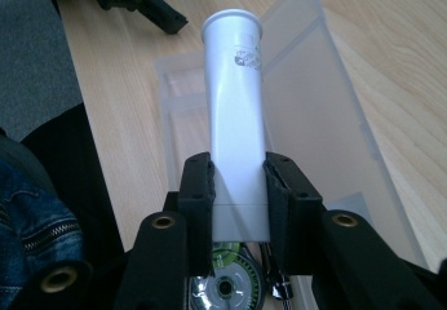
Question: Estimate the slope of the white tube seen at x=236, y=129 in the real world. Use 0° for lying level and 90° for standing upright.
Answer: 9 deg

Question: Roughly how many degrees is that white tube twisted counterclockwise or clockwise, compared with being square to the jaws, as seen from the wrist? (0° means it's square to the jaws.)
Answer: Counterclockwise by 2 deg

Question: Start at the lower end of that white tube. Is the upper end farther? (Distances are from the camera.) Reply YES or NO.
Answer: YES

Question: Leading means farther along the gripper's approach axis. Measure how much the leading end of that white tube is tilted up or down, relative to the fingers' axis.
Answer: Up by 61 deg

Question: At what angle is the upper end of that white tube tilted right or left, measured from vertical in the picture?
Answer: Left by 2 deg

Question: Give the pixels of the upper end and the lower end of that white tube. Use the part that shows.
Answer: x=231, y=10 and x=240, y=241

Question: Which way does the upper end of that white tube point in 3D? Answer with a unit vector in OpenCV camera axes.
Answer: x=-0.03, y=-0.98, z=0.20

